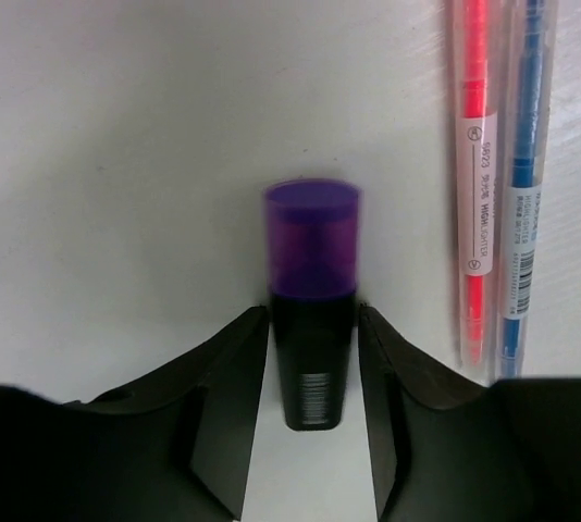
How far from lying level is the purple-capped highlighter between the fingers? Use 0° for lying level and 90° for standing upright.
3°
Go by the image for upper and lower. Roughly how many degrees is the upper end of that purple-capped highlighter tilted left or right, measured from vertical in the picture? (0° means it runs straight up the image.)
1° left
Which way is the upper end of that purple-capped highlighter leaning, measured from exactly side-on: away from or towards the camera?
towards the camera
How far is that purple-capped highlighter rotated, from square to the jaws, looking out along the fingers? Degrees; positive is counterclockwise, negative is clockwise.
0
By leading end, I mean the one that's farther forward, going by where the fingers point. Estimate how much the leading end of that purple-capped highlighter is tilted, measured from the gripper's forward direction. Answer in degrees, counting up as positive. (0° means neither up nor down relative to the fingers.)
71
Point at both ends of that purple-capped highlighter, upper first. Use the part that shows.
(309, 179) and (315, 429)
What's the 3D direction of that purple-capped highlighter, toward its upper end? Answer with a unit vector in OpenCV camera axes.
(-0.05, -0.86, -0.52)
